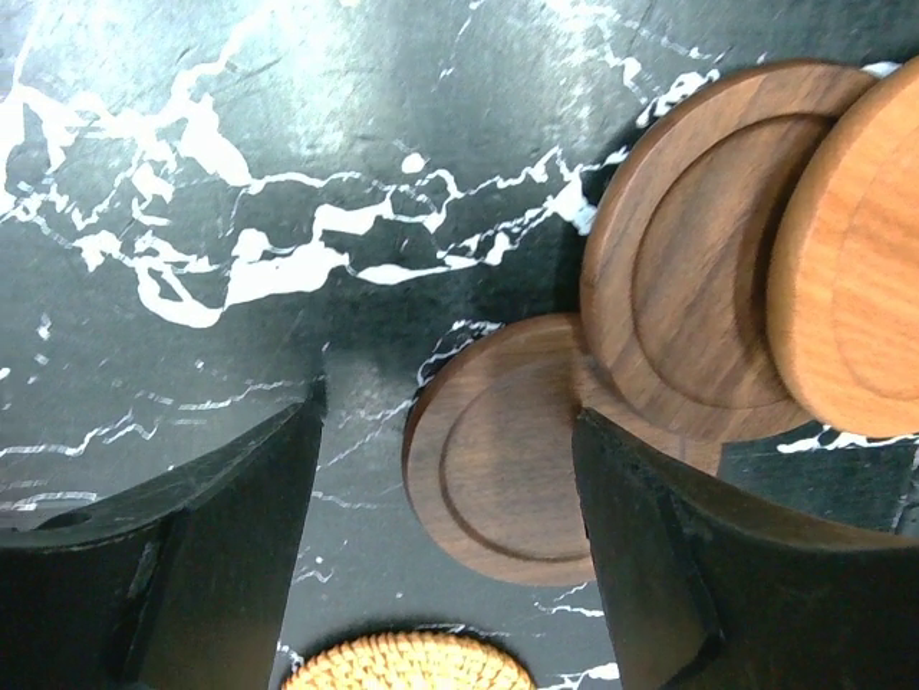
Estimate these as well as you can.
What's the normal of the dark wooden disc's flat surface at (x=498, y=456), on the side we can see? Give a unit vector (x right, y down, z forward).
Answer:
[0.10, 0.41, -0.90]
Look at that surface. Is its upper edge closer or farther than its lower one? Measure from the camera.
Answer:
closer
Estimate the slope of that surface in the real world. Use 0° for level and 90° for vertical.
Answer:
3°
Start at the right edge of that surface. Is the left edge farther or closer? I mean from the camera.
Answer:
closer
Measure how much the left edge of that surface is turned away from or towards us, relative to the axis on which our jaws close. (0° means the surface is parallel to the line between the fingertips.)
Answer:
6° towards
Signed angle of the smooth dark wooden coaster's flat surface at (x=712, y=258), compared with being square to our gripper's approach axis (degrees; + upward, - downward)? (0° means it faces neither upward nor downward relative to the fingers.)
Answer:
27
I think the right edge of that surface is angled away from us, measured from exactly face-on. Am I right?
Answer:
yes
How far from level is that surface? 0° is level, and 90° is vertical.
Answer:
3°
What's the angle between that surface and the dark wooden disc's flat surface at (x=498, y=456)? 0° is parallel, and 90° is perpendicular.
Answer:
2°
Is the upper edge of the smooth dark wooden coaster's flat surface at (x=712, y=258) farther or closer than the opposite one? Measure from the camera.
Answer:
closer
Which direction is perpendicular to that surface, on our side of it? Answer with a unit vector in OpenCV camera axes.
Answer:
[0.10, 0.38, -0.92]
